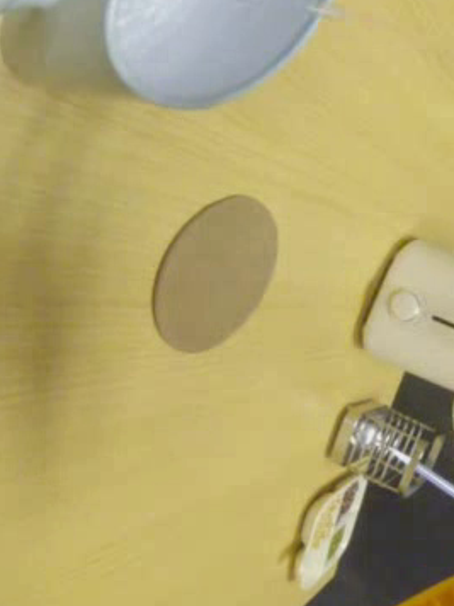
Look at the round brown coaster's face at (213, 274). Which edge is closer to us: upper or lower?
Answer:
Upper
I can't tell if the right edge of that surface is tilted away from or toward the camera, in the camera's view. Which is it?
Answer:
Away
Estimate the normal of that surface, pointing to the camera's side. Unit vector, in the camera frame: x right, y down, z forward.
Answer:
x=0.71, y=0.39, z=-0.59
